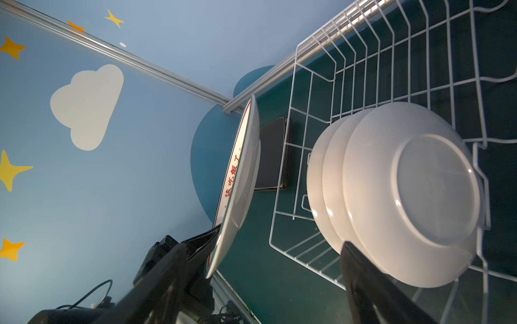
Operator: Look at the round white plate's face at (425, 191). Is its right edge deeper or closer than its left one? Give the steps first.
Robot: Normal (right, down, forward): [0.16, -0.13, -0.98]
Result: deeper
